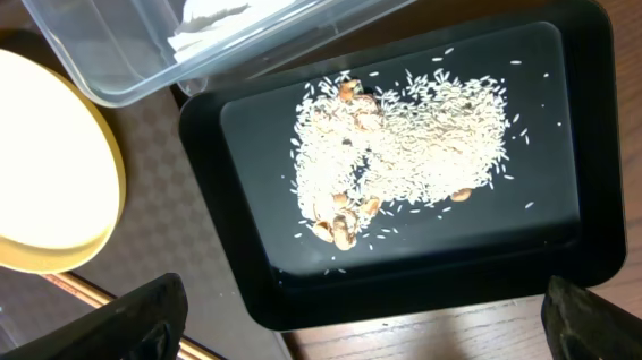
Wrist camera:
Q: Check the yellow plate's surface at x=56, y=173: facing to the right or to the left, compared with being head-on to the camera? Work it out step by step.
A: Normal (right, down, forward): [-0.20, 0.30, -0.93]
Result: To the left
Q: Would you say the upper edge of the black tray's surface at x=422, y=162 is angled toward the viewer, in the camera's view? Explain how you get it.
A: Normal (right, down, forward): [-0.20, 0.31, -0.93]
Result: Yes
